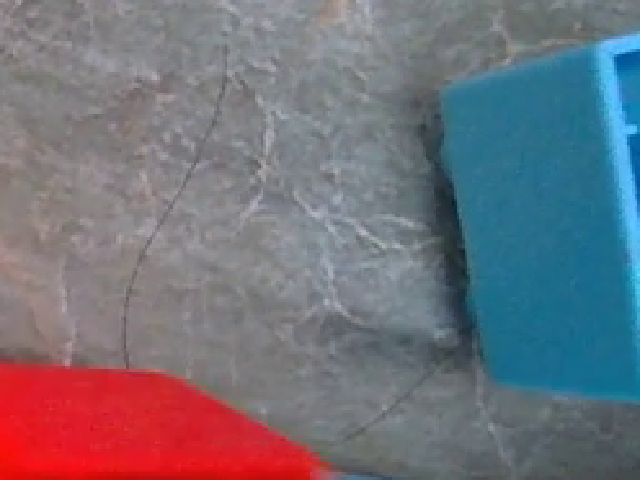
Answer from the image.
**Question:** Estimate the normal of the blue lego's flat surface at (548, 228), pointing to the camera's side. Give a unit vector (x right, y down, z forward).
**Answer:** [-0.84, 0.17, -0.51]

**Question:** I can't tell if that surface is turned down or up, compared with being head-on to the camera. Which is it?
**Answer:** down

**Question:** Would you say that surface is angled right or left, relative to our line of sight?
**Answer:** left

